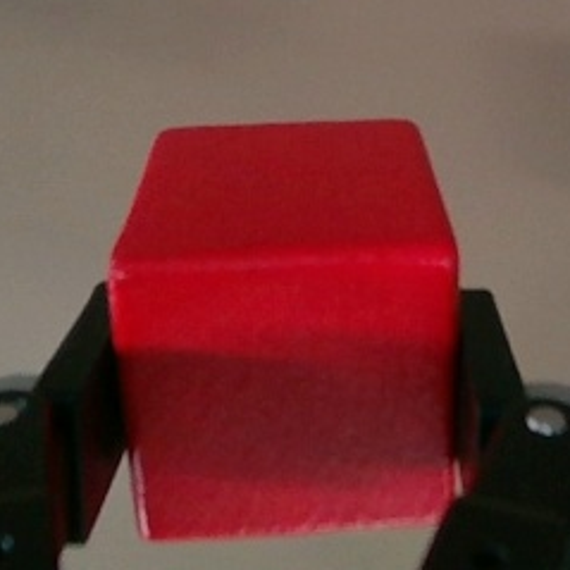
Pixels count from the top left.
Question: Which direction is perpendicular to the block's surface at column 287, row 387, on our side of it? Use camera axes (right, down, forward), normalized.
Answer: x=-0.06, y=0.52, z=-0.85

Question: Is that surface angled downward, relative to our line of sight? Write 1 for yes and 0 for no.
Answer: 1

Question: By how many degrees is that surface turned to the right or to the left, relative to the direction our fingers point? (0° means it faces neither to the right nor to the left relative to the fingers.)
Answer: 0°

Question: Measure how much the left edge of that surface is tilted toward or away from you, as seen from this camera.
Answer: Away by 4°

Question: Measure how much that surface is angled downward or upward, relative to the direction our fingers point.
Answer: Down by 7°

